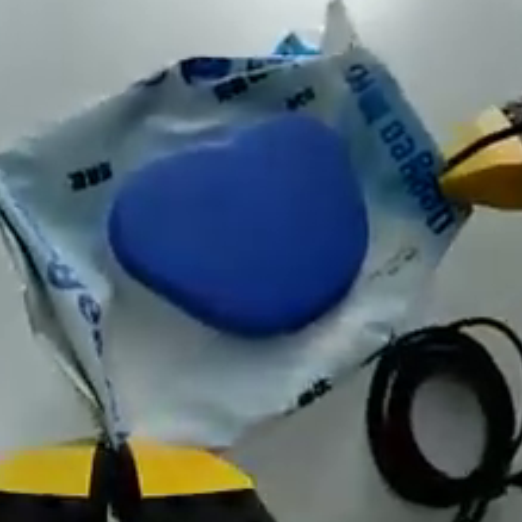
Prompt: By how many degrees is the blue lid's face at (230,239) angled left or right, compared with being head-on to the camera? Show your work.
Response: Normal (right, down, forward): (0.46, -0.35, -0.81)
Result: 27° right.

